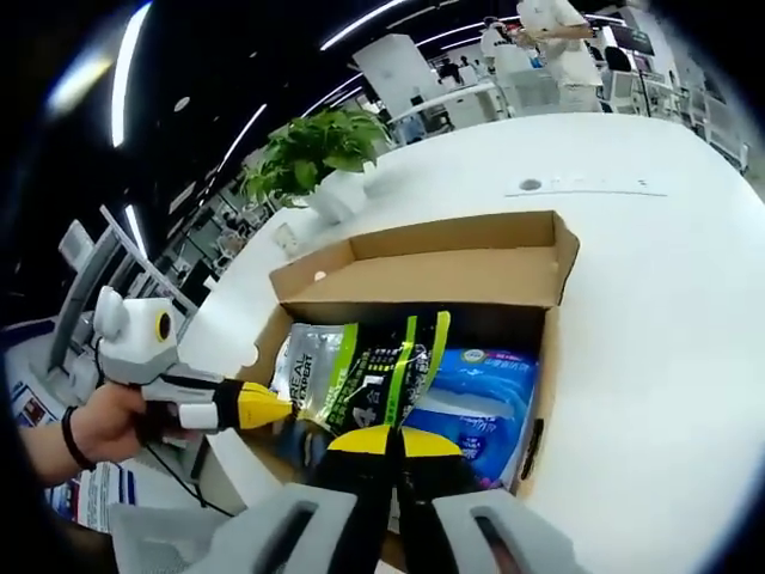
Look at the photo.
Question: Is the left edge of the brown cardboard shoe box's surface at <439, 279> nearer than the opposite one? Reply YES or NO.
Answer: NO

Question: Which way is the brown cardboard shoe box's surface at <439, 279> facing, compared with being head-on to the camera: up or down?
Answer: up

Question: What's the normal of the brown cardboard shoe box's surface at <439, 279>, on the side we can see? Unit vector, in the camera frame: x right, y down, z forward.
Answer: [-0.27, -0.91, -0.30]

